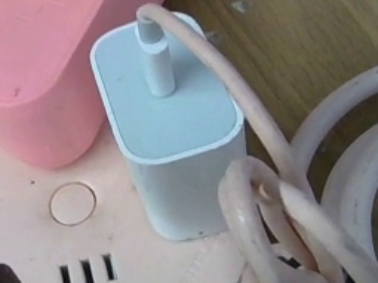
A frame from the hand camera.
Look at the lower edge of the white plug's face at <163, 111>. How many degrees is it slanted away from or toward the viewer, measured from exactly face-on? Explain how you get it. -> Normal (right, down, forward): x=-0.15, y=-0.49, z=-0.86
Result: 33° toward.
